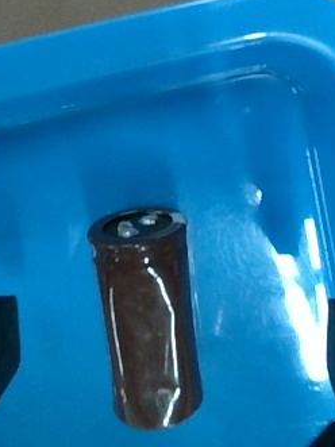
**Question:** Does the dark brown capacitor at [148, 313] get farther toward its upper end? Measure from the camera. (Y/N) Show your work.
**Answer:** Ends: upper [138, 209]; lower [160, 429]
Axis, lower to upper (right, down, forward): (-0.09, -0.95, -0.31)
Result: N

